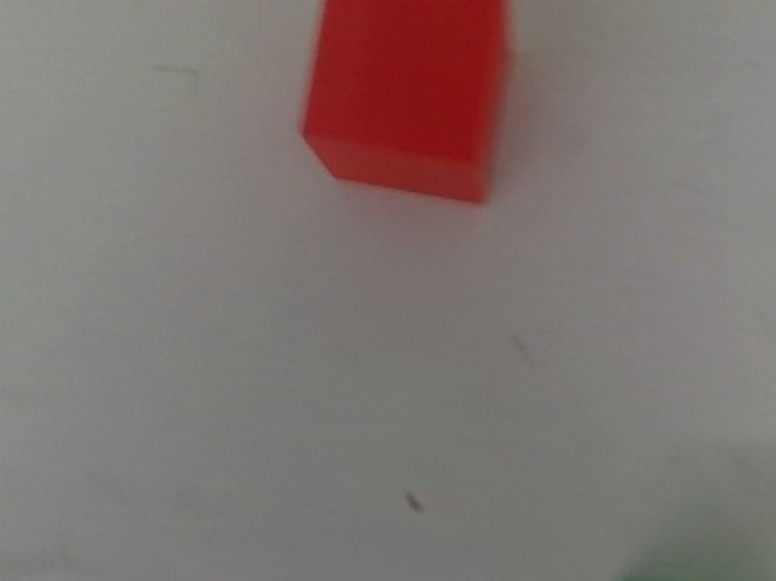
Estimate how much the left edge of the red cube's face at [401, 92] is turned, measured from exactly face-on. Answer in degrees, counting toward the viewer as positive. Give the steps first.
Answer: Normal (right, down, forward): x=-0.15, y=0.09, z=-0.98
Result: -8
